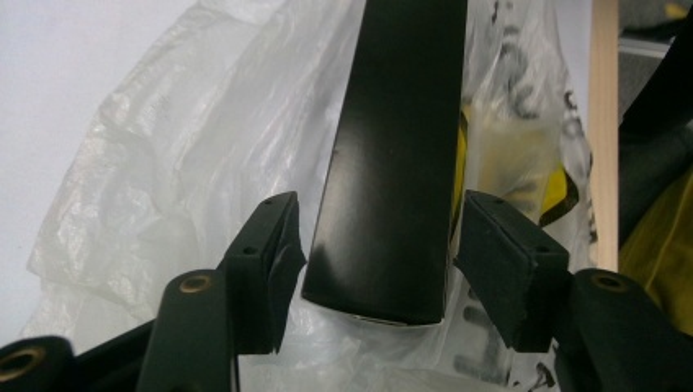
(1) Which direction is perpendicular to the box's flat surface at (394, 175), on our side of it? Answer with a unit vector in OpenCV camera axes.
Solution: (-0.02, -0.37, -0.93)
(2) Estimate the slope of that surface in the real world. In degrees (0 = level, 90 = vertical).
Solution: 2°
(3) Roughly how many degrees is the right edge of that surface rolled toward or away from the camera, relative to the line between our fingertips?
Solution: 1° toward the camera
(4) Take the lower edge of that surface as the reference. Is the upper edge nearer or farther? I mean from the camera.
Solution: Farther
